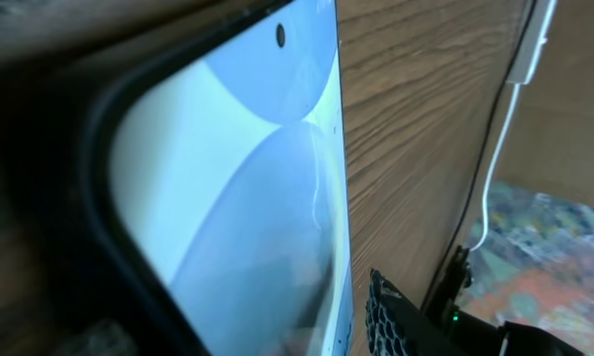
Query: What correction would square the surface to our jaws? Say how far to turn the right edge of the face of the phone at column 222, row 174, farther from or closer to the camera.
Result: turn it 57 degrees closer to the camera
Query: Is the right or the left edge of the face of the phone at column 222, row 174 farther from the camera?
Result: the right edge
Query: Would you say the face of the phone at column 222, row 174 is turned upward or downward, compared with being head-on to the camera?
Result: downward
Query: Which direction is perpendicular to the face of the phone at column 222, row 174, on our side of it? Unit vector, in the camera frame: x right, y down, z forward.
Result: x=0.80, y=0.22, z=-0.56
